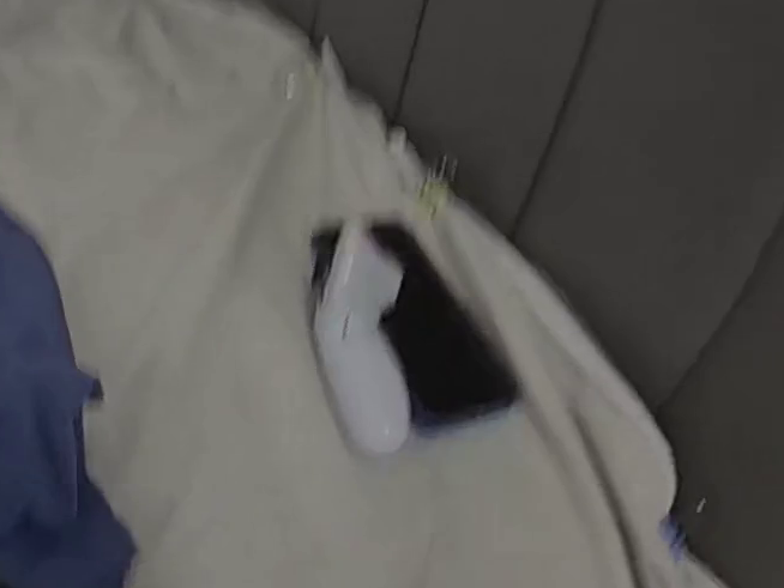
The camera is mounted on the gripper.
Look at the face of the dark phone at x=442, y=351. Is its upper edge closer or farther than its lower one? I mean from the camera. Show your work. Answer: Normal (right, down, forward): x=0.38, y=-0.70, z=-0.61
Result: farther
